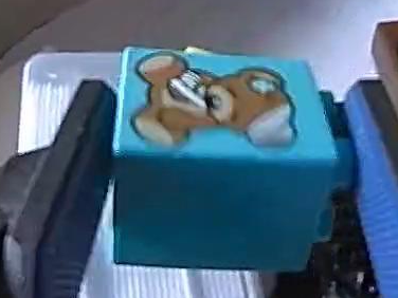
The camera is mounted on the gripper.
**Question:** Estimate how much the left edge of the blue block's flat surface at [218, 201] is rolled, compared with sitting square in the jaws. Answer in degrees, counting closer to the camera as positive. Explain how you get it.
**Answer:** Normal (right, down, forward): [-0.01, 0.68, -0.73]
Line between the fingertips: [1.00, 0.01, -0.03]
Result: 1

